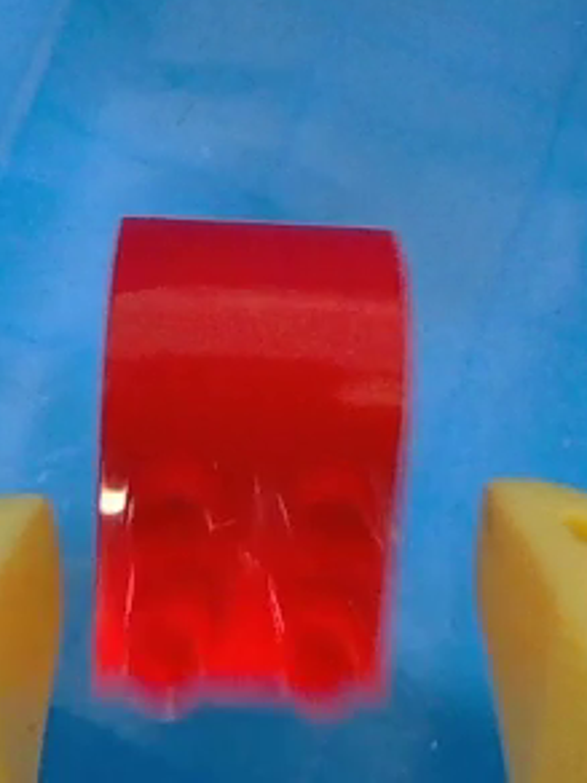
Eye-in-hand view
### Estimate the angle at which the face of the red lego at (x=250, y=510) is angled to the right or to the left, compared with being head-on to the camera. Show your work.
Normal (right, down, forward): (-0.02, 0.14, -0.99)
Result: Left by 4 degrees

